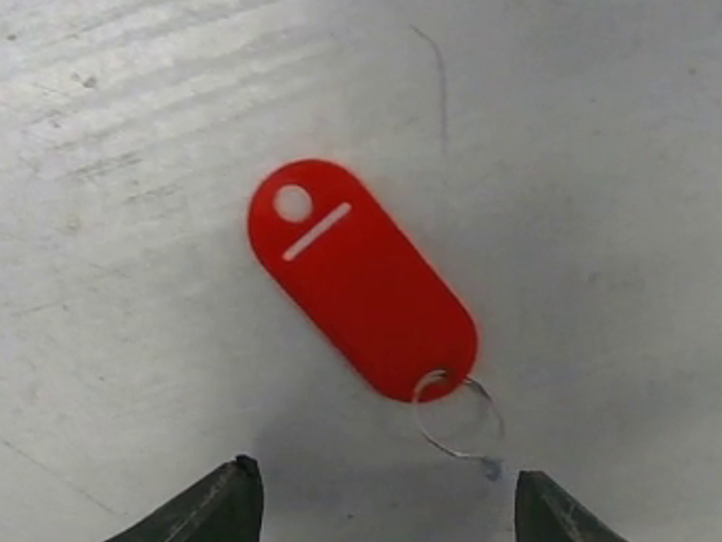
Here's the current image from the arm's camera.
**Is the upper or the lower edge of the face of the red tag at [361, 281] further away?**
Lower

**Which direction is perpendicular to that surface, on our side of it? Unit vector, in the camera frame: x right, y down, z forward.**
x=-0.04, y=0.23, z=-0.97

